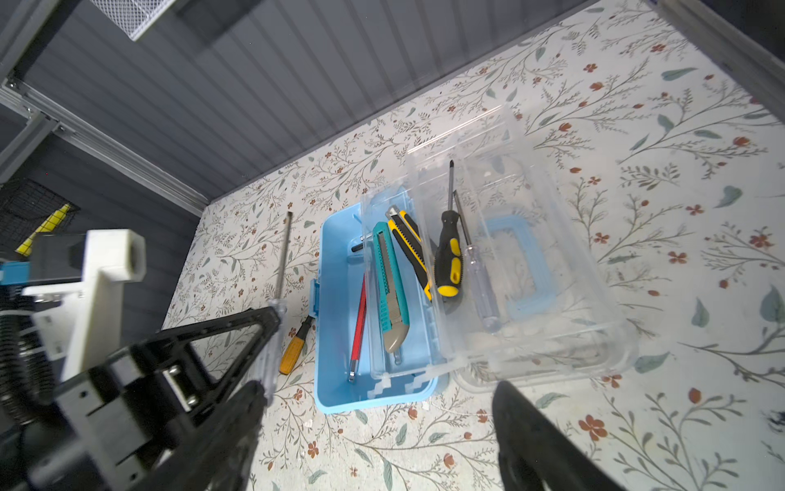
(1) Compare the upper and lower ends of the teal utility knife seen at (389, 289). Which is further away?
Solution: The upper end
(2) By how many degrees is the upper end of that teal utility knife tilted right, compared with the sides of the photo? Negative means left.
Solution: -7
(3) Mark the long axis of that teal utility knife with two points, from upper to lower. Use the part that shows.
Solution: (381, 221) and (399, 363)
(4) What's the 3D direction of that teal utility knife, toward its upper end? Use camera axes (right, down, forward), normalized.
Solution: x=-0.12, y=-0.80, z=0.58
